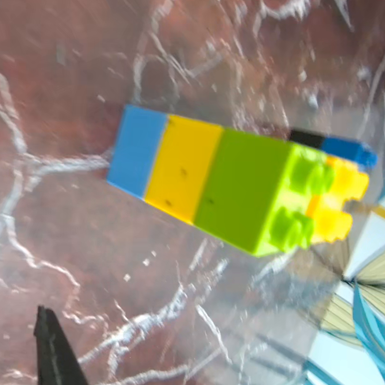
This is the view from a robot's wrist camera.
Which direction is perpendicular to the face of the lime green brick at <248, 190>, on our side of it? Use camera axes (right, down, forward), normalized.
[-0.46, -0.01, -0.89]
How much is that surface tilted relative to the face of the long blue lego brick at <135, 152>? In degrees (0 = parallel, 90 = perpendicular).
3°
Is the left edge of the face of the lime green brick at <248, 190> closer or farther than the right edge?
Farther
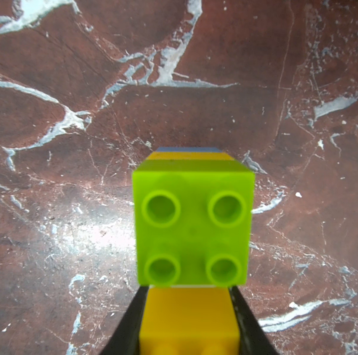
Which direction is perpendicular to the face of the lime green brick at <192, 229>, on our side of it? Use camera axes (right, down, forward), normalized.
[-0.03, 0.23, -0.97]
